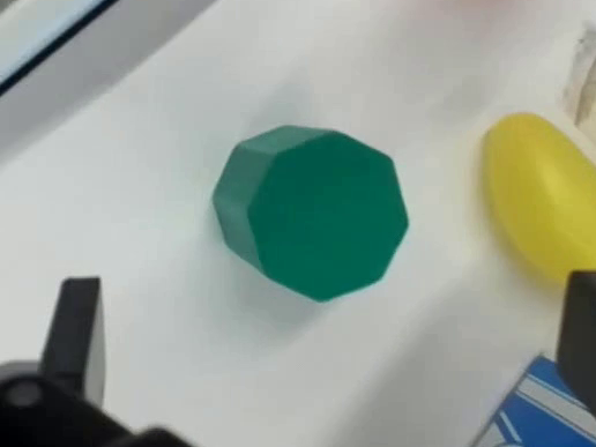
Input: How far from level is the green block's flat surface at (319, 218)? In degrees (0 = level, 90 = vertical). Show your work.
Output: Normal (right, down, forward): [0.32, 0.12, -0.94]
Up: [0.28, 0.10, -0.96]
Result: 3 degrees
